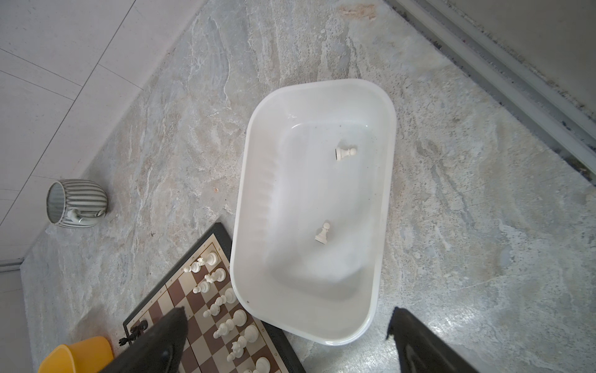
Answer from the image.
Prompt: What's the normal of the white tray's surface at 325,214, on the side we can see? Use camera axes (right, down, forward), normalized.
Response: (-0.38, -0.13, -0.92)

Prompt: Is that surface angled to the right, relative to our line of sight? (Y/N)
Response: N

